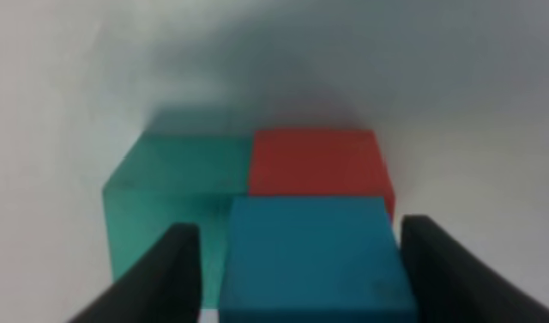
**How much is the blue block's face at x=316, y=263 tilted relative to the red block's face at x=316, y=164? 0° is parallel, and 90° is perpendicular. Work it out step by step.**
Normal (right, down, forward): (0.02, -0.83, -0.55)
Other normal: (-0.01, -0.87, -0.50)
Result: 4 degrees

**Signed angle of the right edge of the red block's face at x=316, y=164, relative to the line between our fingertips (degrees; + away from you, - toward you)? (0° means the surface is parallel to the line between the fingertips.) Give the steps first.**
Normal (right, down, forward): (-0.01, -0.87, -0.50)
Line between the fingertips: (1.00, 0.00, 0.03)
Result: -2

